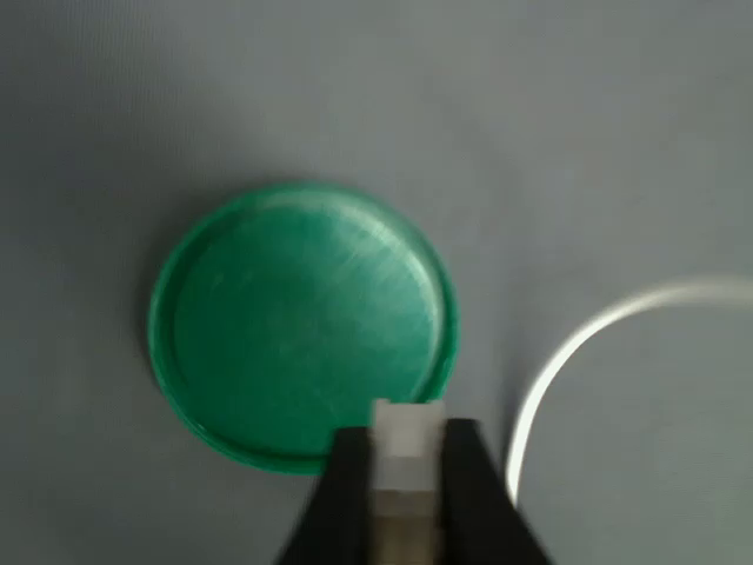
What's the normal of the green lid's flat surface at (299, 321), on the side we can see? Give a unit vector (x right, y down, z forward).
[0.09, 0.26, -0.96]
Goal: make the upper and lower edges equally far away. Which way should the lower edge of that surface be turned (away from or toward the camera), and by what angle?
Turn it 18 degrees toward the camera
